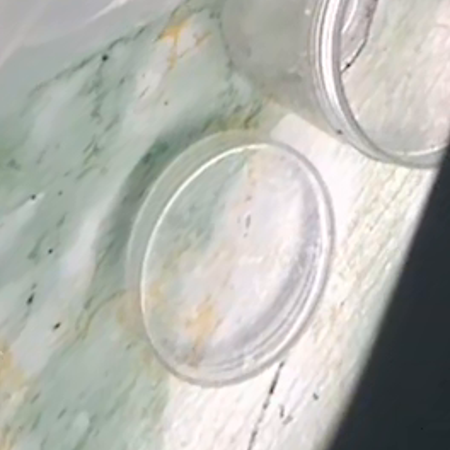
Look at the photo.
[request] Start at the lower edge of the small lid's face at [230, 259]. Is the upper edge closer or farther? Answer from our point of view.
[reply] closer
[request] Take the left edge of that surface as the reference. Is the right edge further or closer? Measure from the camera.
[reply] further
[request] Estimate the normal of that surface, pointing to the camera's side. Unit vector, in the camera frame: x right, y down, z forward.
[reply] (0.29, 0.22, -0.93)
